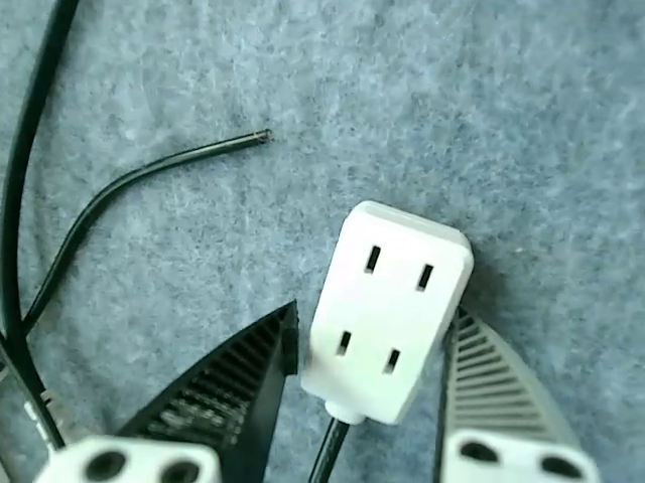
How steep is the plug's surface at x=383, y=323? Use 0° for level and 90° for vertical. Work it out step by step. Normal (right, down, forward): (-0.32, 0.21, -0.92)
Up: (-0.23, 0.29, -0.93)
Result: 7°
